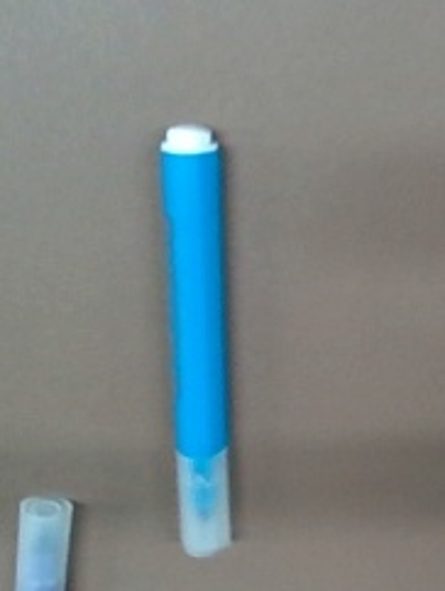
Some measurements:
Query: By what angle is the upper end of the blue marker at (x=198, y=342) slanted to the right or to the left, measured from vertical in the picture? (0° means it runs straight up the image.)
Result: 2° left.
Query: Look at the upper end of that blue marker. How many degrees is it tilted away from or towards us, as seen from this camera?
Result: 20° towards.
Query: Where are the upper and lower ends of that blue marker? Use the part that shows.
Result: (x=189, y=125) and (x=208, y=555)
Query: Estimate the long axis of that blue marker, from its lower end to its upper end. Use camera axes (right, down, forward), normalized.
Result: x=-0.02, y=-0.96, z=-0.28
